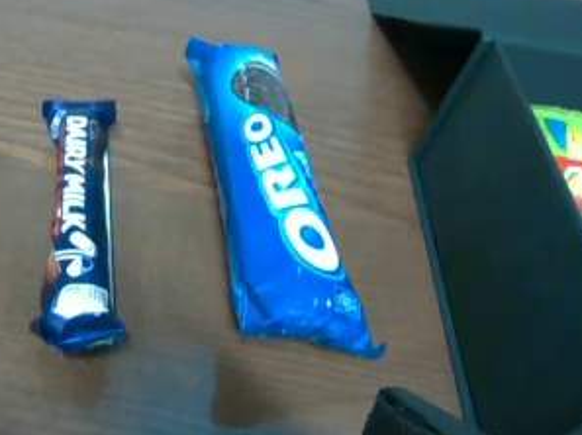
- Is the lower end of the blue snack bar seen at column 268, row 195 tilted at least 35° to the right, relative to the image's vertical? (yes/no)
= No
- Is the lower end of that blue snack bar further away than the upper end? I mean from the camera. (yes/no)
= No
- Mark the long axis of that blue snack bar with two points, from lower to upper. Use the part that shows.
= column 311, row 368 and column 226, row 27
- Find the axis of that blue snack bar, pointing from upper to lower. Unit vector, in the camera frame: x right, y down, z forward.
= x=0.20, y=0.80, z=-0.57
